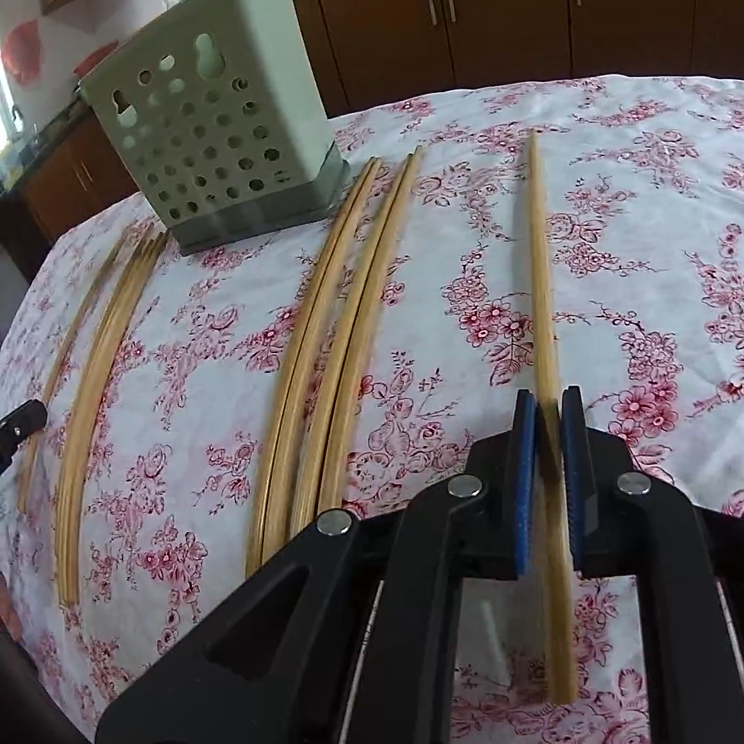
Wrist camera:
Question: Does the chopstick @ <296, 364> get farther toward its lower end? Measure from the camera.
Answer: No

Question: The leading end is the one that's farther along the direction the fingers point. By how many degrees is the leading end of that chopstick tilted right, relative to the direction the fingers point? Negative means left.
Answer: -3

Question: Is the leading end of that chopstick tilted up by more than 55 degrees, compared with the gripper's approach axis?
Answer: No

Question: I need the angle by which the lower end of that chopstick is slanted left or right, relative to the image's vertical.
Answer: Left by 16 degrees

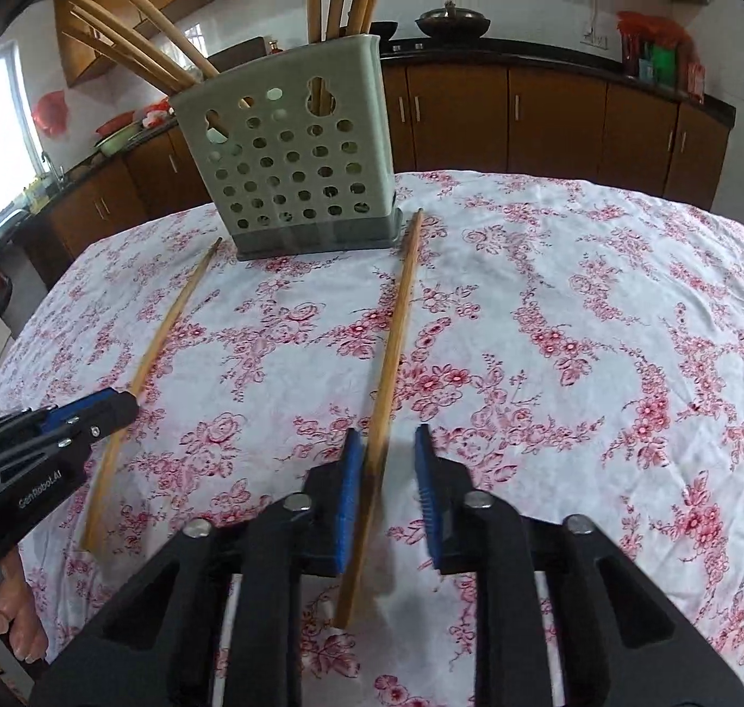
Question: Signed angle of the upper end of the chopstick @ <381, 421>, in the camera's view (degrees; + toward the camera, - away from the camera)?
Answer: -40

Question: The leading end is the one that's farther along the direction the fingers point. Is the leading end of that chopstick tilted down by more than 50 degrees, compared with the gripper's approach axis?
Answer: No

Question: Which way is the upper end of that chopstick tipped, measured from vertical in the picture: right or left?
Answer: Right

